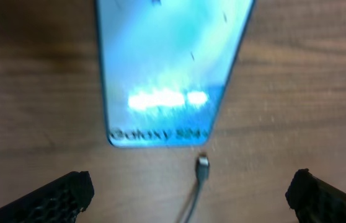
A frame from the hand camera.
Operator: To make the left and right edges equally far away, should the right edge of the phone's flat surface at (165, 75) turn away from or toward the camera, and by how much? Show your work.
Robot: Normal (right, down, forward): (0.13, 0.63, -0.76)
Result: Turn it toward the camera by 7 deg.
